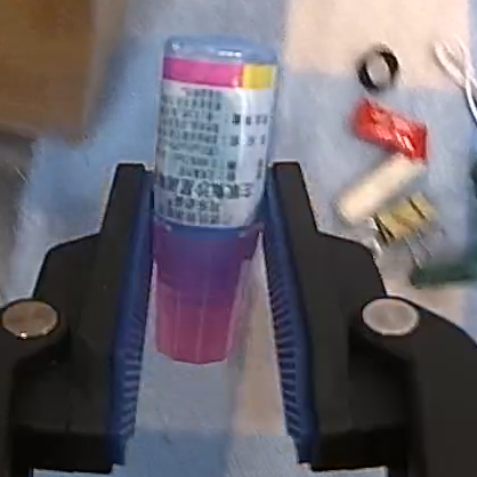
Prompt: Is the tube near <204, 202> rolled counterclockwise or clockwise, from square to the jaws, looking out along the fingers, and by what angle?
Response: CW by 4°

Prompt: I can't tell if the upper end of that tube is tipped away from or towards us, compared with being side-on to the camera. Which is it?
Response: towards

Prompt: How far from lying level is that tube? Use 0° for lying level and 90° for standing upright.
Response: 33°

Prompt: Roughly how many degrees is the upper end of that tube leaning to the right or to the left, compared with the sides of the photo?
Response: right by 5°

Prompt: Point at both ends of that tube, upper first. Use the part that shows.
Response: <218, 39> and <190, 364>

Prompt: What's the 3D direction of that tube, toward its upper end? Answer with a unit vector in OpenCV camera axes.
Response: (0.09, -0.88, -0.47)

